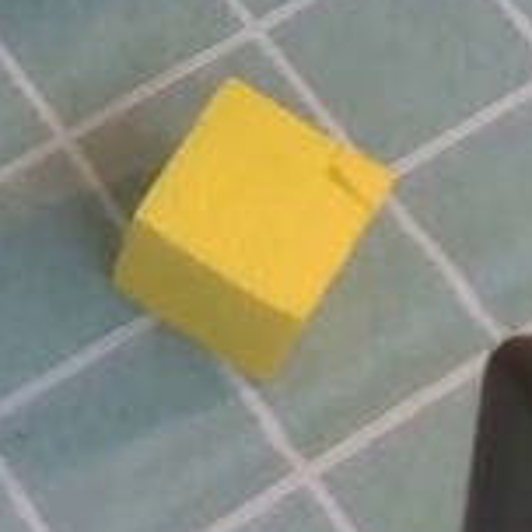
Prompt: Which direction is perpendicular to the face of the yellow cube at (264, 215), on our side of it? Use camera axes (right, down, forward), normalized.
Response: (0.18, -0.35, -0.92)

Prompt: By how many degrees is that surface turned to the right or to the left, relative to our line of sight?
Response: 11° right

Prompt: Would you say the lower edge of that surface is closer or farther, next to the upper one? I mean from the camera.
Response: closer

